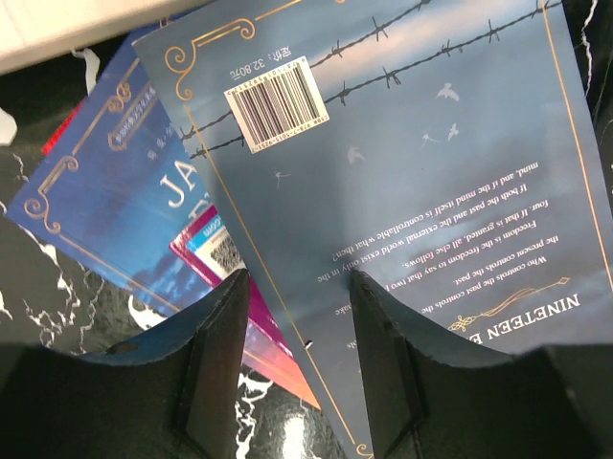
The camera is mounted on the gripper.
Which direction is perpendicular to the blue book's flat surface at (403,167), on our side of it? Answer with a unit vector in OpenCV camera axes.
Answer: [0.08, 0.24, -0.97]
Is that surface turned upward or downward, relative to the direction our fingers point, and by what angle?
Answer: 35° upward
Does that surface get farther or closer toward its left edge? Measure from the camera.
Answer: closer
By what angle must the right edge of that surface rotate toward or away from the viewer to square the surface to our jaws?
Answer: turn it 5° toward the viewer
